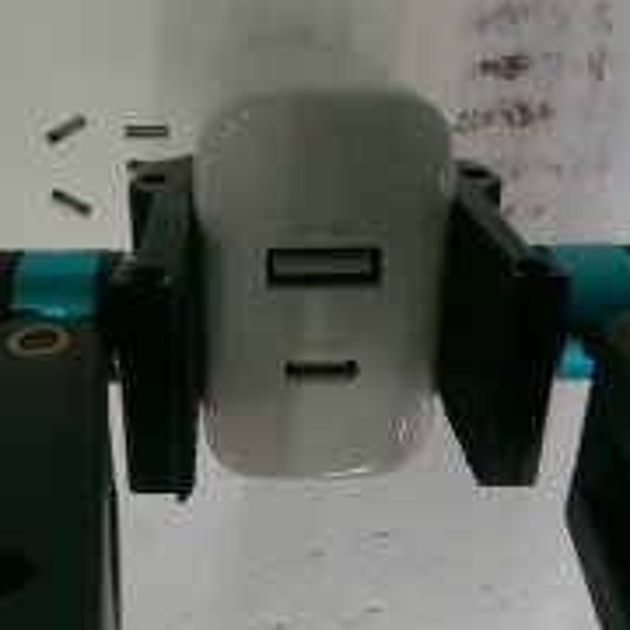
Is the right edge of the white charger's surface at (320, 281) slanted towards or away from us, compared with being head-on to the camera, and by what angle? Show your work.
Normal (right, down, forward): x=0.10, y=0.42, z=-0.90
Result: away from us by 7°
